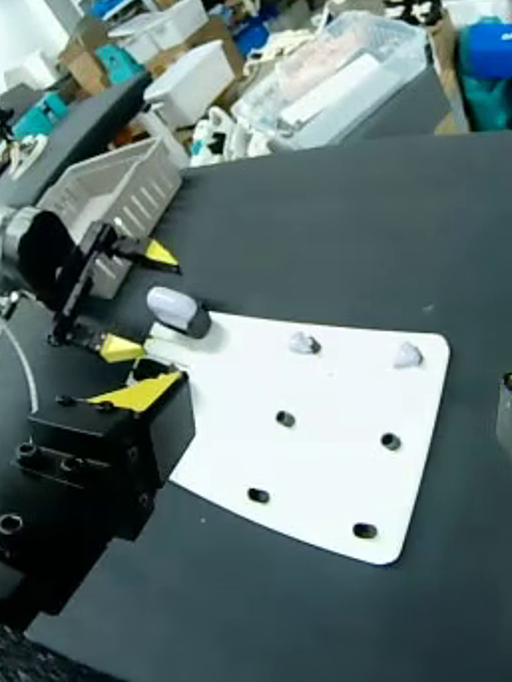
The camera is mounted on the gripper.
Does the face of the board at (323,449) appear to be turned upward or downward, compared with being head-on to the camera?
Up.
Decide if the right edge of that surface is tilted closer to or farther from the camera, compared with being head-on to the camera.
Closer.
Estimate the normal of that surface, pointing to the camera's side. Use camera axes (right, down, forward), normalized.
[-0.54, -0.45, -0.72]
